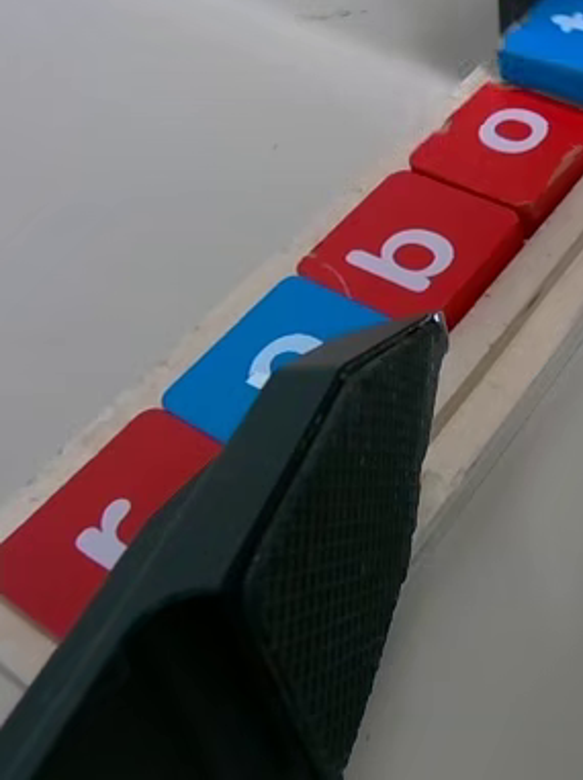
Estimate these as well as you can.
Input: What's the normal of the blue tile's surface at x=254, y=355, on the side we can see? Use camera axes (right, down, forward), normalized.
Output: (-0.32, -0.55, -0.77)
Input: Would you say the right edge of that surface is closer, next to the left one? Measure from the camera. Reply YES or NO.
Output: YES
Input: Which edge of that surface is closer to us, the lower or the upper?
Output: Lower
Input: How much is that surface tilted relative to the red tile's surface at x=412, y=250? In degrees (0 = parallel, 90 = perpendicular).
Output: 2°
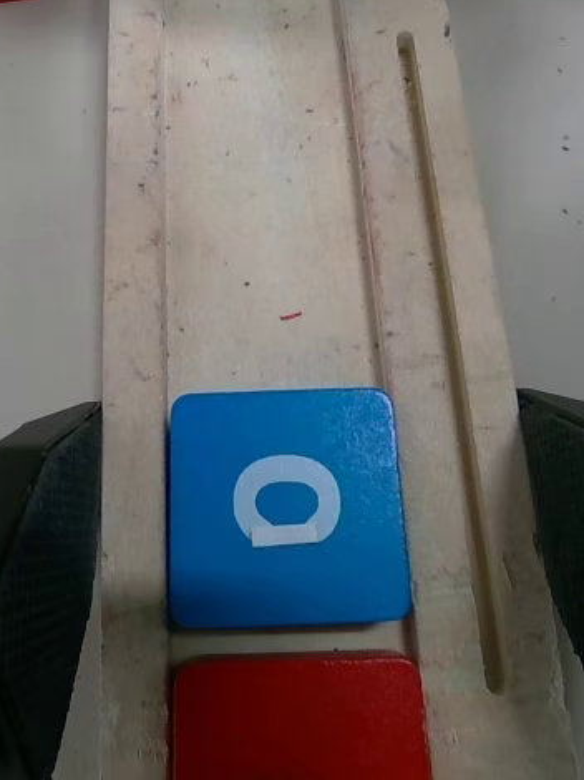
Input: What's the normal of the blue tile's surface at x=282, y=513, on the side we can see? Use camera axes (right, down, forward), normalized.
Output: (0.01, -0.26, -0.97)
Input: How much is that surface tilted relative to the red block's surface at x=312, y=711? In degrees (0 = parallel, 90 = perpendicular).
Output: 8°
